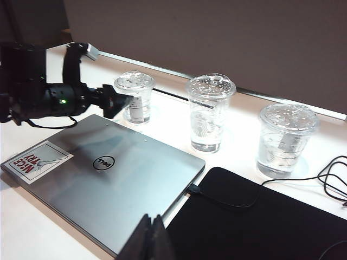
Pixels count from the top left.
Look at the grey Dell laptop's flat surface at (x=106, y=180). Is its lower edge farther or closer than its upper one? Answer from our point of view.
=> closer
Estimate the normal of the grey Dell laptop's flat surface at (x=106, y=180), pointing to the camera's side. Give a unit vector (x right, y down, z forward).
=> (0.00, -0.81, -0.58)
